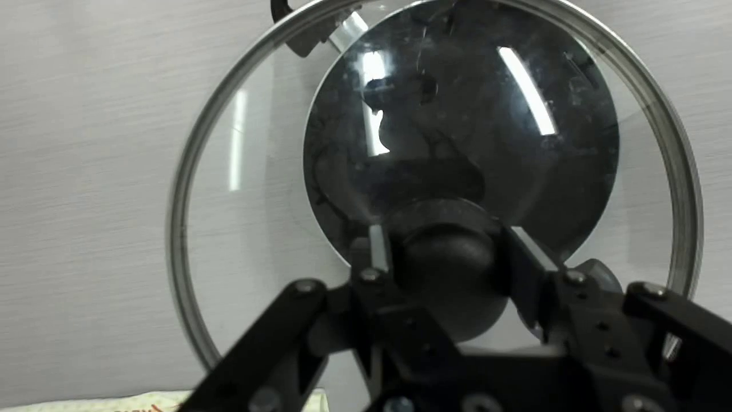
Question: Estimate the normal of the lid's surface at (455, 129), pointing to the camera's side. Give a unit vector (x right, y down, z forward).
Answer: (-0.02, 0.15, -0.99)

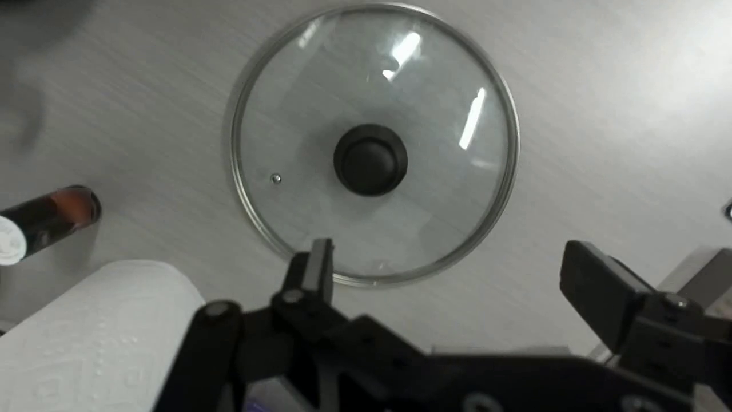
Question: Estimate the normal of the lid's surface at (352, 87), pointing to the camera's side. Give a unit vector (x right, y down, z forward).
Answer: (-0.07, 0.29, -0.96)

